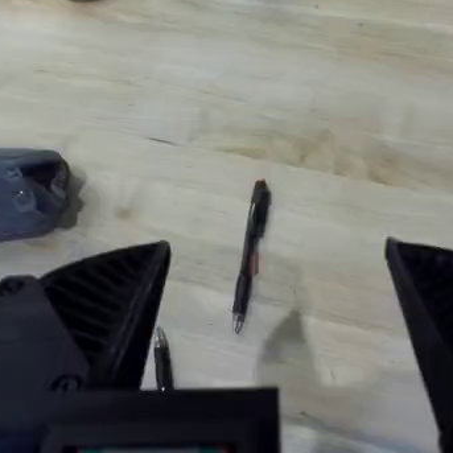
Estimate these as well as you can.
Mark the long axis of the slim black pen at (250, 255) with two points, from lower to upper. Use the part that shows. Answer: (235, 333) and (264, 180)
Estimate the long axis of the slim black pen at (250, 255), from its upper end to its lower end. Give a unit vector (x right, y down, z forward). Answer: (-0.20, 0.95, -0.24)
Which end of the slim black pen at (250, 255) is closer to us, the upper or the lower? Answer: Lower
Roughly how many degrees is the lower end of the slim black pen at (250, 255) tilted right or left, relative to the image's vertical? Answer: Left by 11 deg
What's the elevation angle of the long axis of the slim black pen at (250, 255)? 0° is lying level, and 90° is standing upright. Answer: 0 deg
